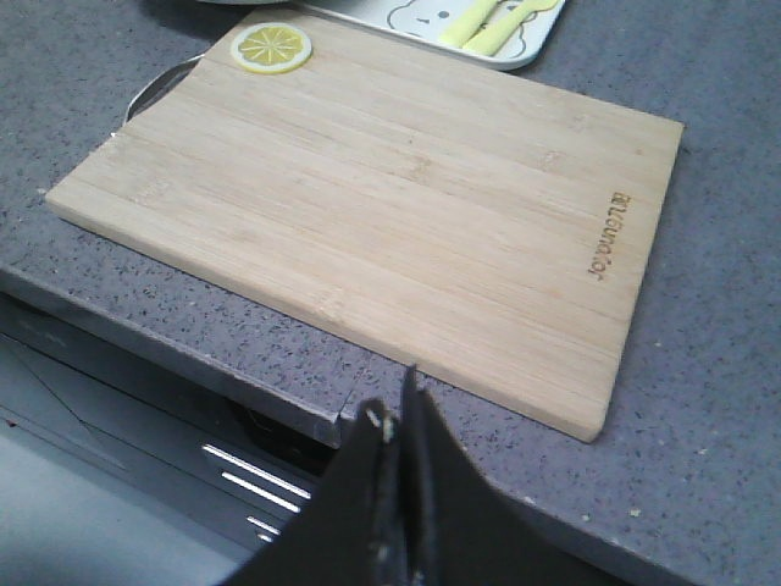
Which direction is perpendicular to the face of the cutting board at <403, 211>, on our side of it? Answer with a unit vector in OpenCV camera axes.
[0.03, -0.56, -0.83]

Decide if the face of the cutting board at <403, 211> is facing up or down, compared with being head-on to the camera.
up

